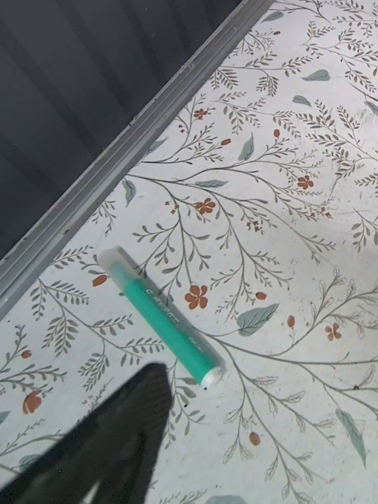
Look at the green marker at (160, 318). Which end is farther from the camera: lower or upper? Upper.
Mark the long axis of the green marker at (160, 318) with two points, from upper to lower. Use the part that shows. (103, 251) and (216, 383)
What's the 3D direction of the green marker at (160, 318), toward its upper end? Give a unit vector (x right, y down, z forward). [-0.59, -0.61, 0.53]
